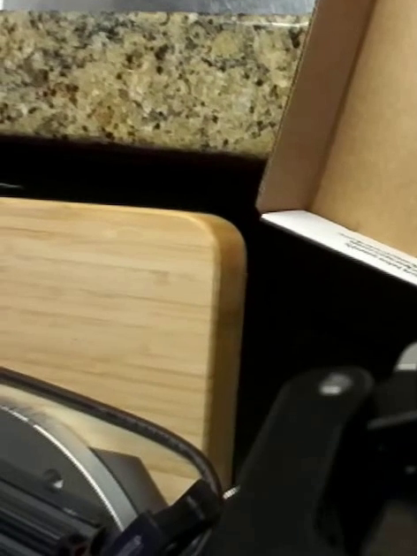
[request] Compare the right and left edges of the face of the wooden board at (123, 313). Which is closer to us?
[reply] Right.
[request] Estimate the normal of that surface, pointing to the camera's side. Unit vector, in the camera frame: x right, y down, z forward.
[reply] [-0.69, 0.04, -0.72]
